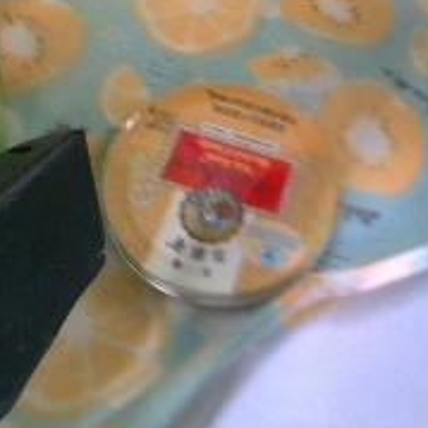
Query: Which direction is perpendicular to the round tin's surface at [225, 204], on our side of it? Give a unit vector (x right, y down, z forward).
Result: (0.01, -0.36, -0.93)
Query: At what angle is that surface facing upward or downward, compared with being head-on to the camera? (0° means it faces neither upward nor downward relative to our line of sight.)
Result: 22 deg upward.
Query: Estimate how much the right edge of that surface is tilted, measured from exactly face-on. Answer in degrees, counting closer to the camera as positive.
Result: -2
